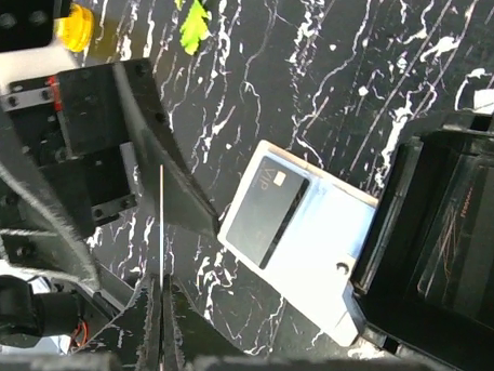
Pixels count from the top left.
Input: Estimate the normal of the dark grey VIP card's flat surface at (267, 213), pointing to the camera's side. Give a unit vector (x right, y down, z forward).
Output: [-0.65, -0.16, -0.74]
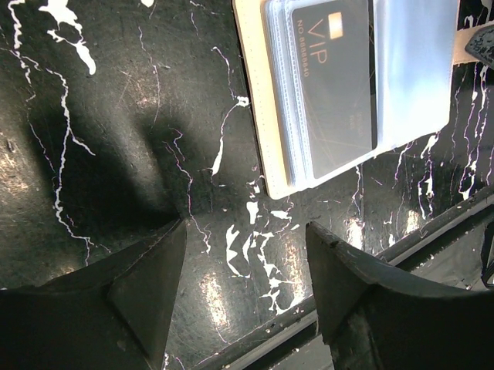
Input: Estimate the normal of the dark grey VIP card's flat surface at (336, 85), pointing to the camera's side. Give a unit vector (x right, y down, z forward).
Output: [0.49, 0.29, -0.82]
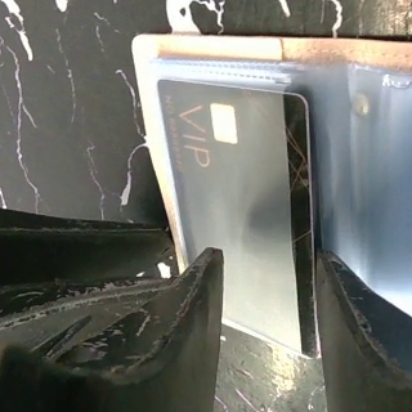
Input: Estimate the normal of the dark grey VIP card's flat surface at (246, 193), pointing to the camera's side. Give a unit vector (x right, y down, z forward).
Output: [-0.66, 0.39, -0.64]
